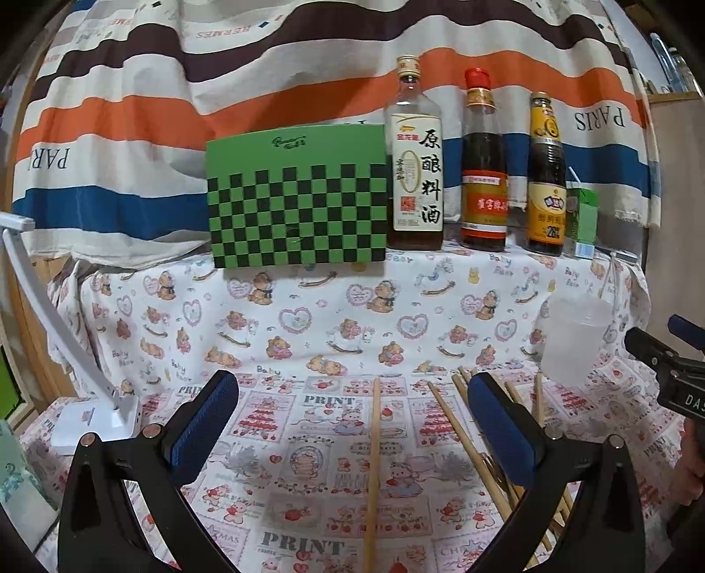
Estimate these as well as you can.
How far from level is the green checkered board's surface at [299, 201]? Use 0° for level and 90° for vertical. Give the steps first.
Normal (right, down, forward): (0.04, 0.33, -0.94)
Up: (-0.02, -0.96, -0.26)
Result: 86°
